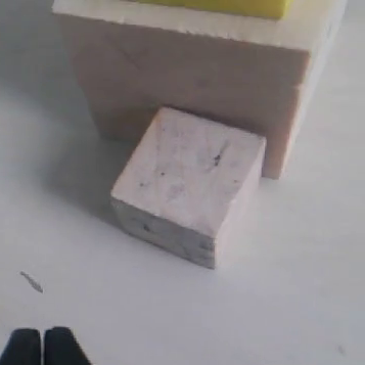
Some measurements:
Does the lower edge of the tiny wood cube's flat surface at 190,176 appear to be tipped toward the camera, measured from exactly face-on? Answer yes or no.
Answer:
Yes.
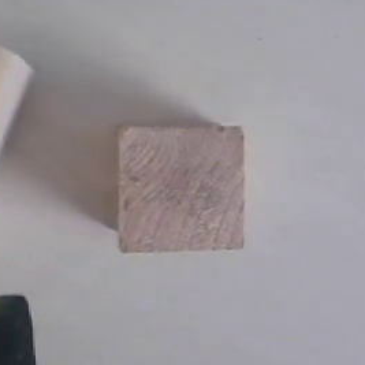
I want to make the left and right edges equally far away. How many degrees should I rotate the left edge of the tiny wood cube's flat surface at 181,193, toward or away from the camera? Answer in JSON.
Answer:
{"turn": "away", "degrees": 6}
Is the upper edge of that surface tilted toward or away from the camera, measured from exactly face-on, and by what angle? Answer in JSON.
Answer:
{"direction": "toward", "degrees": 5}
